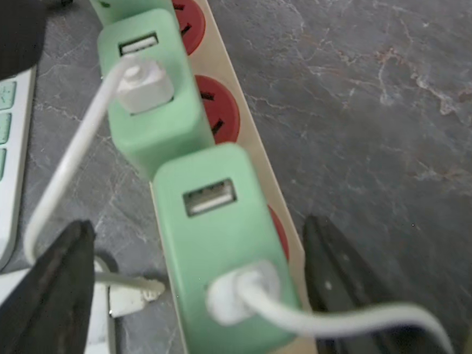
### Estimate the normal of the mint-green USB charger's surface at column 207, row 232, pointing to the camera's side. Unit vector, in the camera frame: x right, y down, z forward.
x=0.01, y=-0.21, z=-0.98

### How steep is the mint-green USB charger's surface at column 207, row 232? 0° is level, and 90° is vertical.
3 degrees

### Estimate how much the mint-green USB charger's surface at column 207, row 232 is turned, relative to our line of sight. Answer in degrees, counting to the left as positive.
3

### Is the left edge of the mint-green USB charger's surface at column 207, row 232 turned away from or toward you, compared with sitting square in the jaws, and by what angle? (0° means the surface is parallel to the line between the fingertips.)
away by 5 degrees

